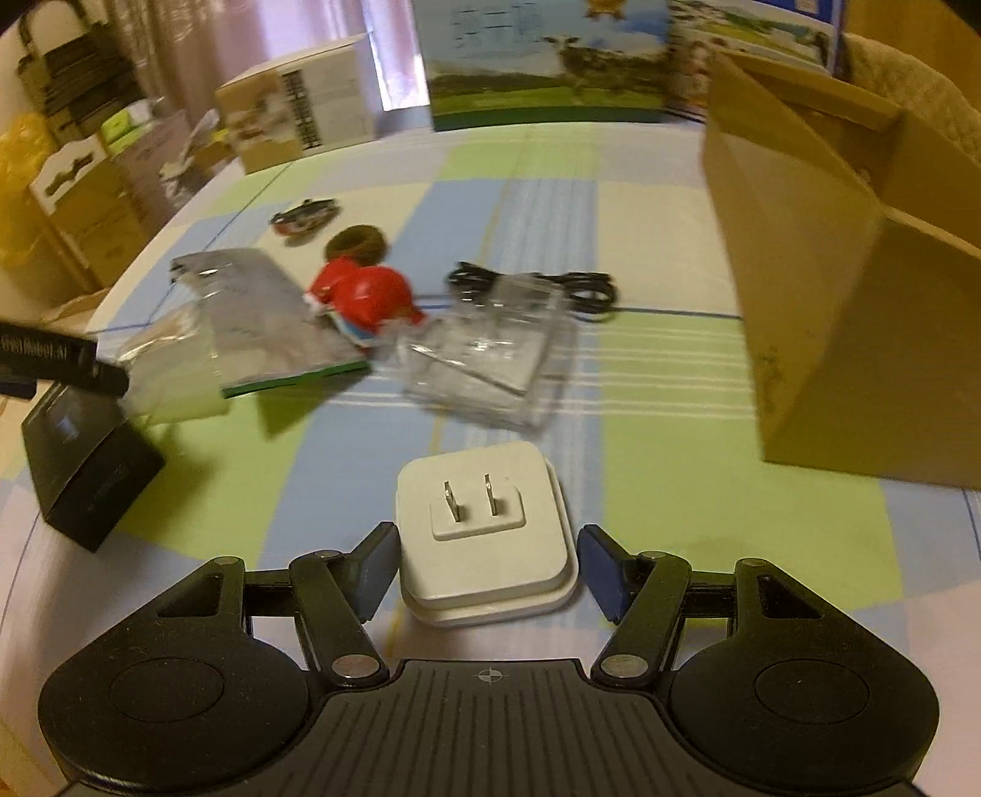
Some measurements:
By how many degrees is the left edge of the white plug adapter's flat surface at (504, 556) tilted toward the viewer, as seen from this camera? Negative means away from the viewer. -5
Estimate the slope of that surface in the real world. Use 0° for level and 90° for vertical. 2°.
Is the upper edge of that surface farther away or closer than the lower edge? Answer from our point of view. Farther away.
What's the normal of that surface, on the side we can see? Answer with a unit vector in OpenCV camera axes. [-0.10, -0.64, -0.77]
